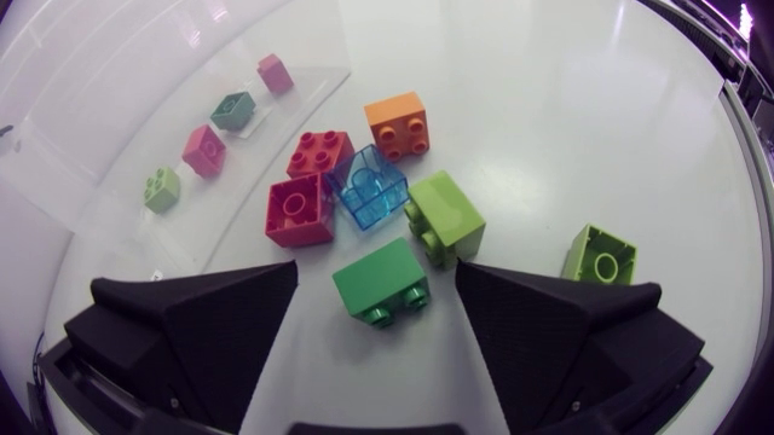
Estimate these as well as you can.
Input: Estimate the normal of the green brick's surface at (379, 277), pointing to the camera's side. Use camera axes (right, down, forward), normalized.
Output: x=-0.18, y=-0.47, z=-0.86
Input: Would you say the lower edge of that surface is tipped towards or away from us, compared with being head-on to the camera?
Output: towards us
